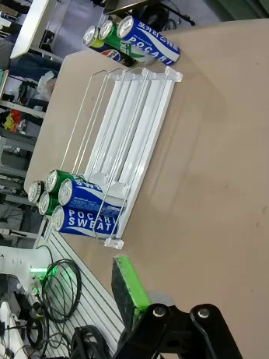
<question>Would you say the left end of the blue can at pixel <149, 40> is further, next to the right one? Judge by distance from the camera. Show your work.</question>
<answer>Ends: left <119, 23>; right <177, 59>
Axis, right to left (right, down, forward): [-0.75, -0.23, -0.62]
Result: nope</answer>
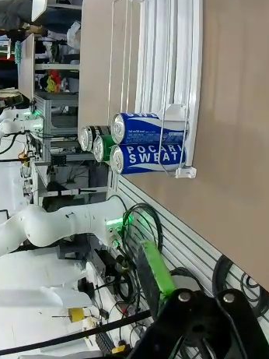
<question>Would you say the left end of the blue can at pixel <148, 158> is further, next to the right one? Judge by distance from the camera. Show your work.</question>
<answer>Ends: left <110, 159>; right <185, 158>
Axis, right to left (right, down, forward): [-0.86, 0.04, -0.50]
Result: nope</answer>
